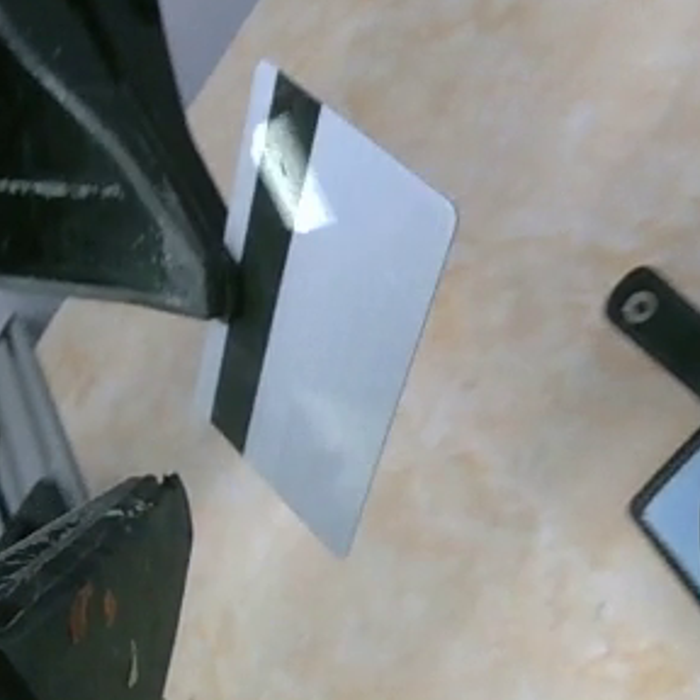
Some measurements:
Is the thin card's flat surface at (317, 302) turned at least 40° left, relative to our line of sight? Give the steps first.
Normal (right, down, forward): [-0.75, 0.24, -0.61]
Result: Yes
